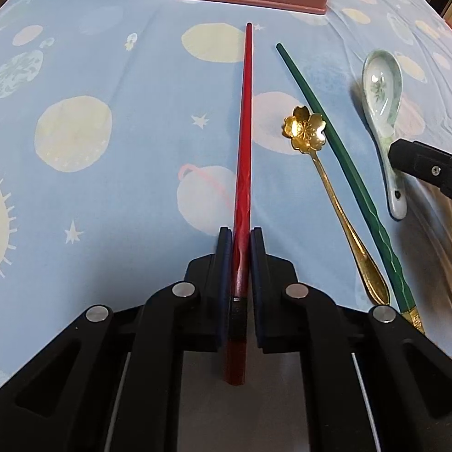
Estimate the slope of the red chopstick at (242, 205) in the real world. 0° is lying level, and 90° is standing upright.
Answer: 2 degrees
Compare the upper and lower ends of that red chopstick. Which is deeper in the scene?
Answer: upper
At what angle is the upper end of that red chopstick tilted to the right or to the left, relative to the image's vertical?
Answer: 2 degrees right
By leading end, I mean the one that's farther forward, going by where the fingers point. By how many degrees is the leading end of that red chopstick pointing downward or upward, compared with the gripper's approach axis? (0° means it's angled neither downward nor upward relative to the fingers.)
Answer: 42 degrees up
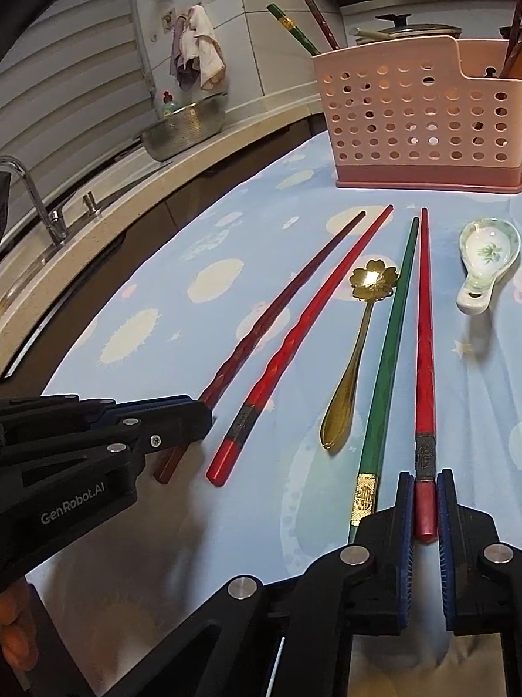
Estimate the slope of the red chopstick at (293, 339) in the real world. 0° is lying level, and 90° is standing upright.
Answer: 0 degrees
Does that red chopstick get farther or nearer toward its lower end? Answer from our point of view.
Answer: nearer
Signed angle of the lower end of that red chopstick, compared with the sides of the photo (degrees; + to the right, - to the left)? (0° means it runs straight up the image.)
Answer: -33
